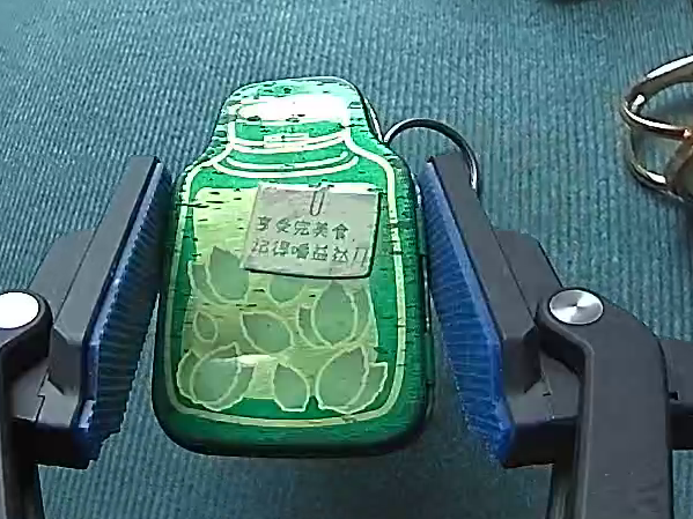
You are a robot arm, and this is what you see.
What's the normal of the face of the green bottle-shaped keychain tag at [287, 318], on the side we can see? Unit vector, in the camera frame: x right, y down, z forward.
(0.00, -0.20, -0.98)
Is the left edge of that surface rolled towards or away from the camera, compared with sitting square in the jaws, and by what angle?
away from the camera by 4°
